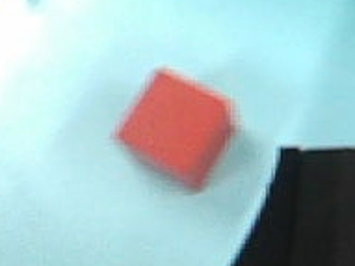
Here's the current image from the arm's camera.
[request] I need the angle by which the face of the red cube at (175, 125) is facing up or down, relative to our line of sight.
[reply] 17 degrees up
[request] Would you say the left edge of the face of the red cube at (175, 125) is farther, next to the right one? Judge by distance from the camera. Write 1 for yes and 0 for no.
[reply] 1
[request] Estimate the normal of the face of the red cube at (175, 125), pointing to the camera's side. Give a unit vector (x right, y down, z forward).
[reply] [-0.15, -0.28, -0.95]
